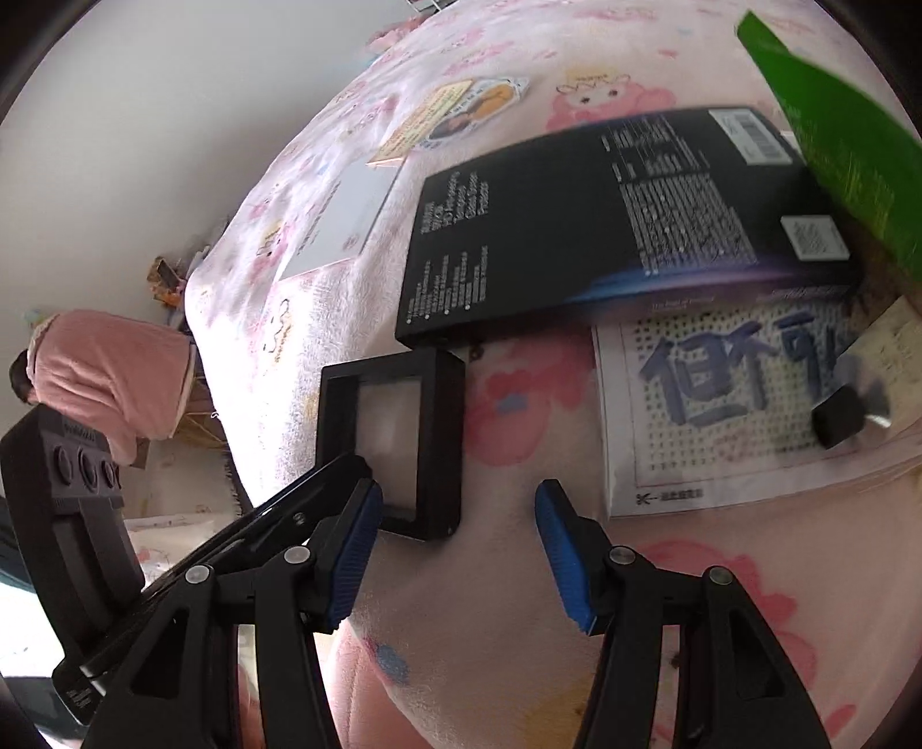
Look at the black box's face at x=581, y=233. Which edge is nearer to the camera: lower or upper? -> lower
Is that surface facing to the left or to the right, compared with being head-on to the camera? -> left
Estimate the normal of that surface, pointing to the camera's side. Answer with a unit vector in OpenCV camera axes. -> (-0.50, -0.30, -0.81)
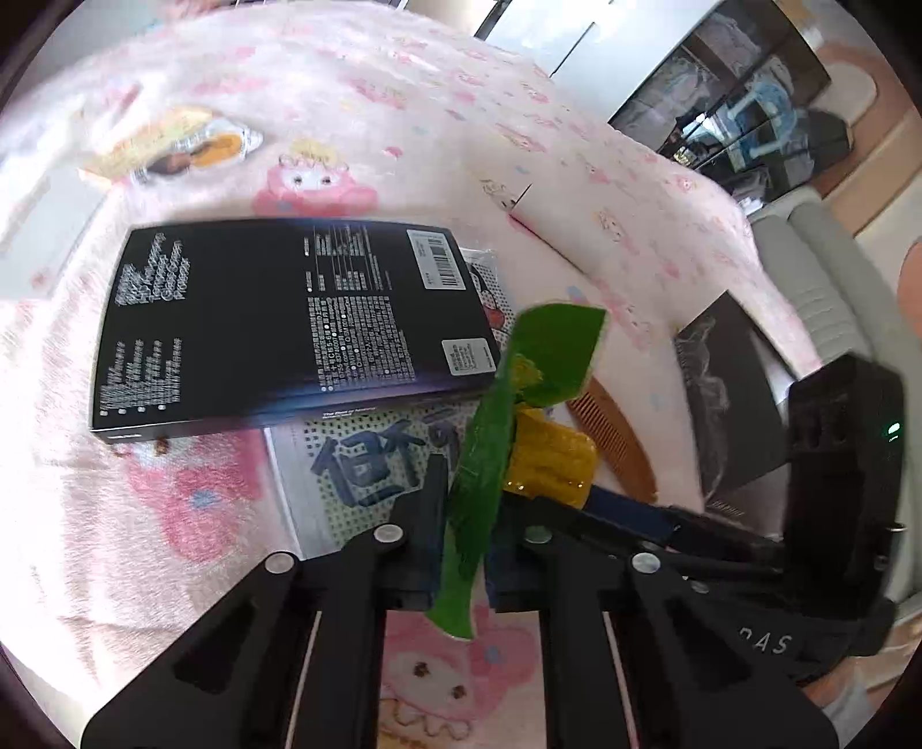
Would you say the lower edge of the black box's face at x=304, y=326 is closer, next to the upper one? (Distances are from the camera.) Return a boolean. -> true
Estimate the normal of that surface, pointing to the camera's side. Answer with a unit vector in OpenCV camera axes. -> (0.47, -0.41, -0.78)
